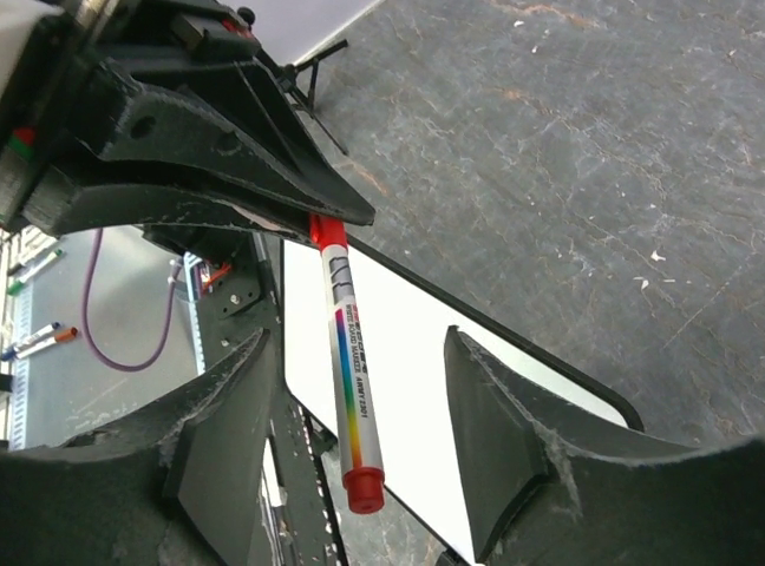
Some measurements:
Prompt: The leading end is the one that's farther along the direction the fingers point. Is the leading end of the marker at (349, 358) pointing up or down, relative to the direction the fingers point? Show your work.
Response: Ends: upper (330, 214); lower (369, 513)
Axis, lower to upper (right, down, forward): [-0.15, -0.64, 0.76]
Fingers: [-0.02, -0.77, 0.63]
Result: Down.

